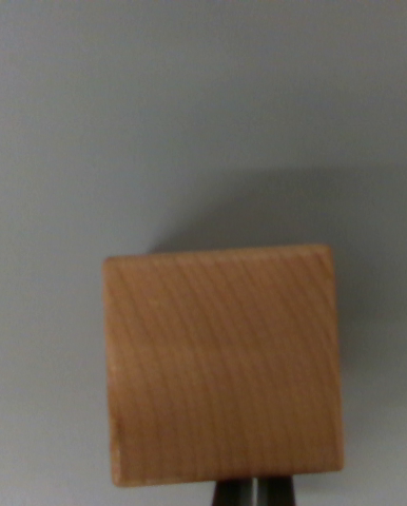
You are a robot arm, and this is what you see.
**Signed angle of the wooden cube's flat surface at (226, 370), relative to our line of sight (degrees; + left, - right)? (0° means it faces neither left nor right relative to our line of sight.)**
2

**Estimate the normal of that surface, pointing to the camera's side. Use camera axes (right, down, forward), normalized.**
[-0.08, -0.01, -1.00]

